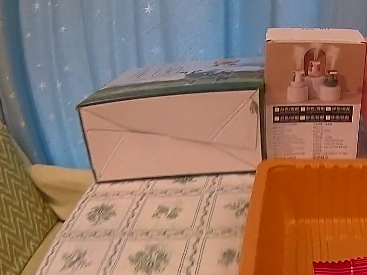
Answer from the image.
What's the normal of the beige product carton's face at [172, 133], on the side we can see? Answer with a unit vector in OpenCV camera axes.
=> [-0.24, 0.35, -0.90]
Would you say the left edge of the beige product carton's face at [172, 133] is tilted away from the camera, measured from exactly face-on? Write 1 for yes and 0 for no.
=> 1
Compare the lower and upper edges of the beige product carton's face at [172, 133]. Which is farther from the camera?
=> lower
